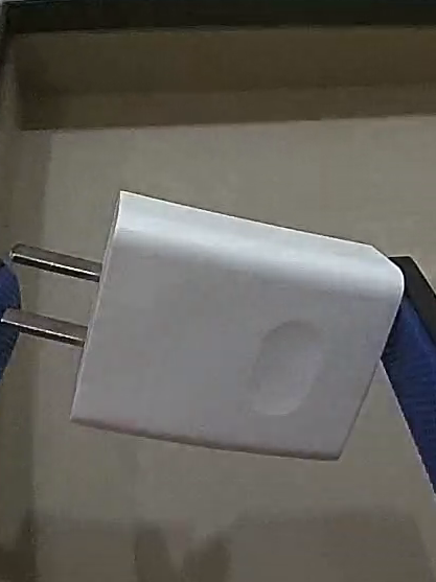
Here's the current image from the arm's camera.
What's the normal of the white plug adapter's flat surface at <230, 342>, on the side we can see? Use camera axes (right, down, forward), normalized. x=0.01, y=0.33, z=-0.94
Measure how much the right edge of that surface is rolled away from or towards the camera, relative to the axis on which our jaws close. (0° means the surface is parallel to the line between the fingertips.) 3° towards.
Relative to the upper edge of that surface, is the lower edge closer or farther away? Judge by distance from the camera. Farther away.
